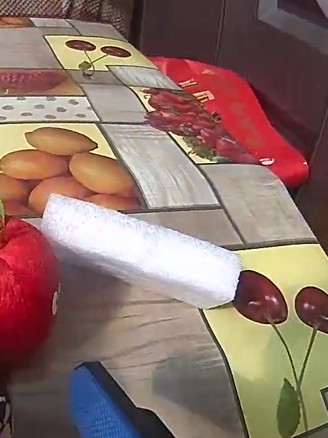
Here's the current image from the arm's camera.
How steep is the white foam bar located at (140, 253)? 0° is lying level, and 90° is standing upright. 5°
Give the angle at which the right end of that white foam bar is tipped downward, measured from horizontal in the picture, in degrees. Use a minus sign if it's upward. 22
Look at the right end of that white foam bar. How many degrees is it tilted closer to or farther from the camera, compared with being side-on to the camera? 8° farther
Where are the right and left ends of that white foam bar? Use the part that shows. (235, 294) and (41, 215)
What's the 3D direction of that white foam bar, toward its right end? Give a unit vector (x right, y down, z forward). (0.93, 0.34, 0.16)
